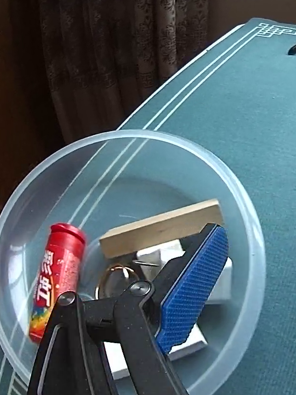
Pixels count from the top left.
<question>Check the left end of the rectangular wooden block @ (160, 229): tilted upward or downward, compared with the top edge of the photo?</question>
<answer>down</answer>
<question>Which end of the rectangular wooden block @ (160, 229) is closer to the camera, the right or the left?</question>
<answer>right</answer>
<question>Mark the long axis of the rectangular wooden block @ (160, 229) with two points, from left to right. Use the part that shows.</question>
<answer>(100, 247) and (220, 209)</answer>
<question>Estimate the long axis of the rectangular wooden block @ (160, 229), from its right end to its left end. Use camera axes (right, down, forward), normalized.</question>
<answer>x=-0.93, y=0.30, z=0.23</answer>
